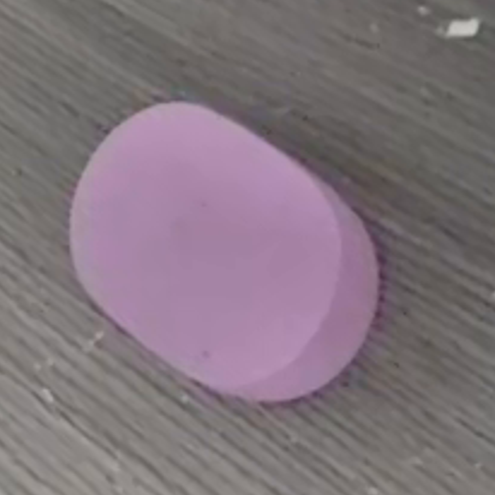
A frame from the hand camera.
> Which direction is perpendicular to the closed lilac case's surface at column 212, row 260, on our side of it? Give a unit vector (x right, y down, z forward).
(-0.46, -0.23, -0.86)
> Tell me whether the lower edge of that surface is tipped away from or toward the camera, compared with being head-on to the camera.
Toward
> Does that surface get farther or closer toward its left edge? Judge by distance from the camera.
Farther
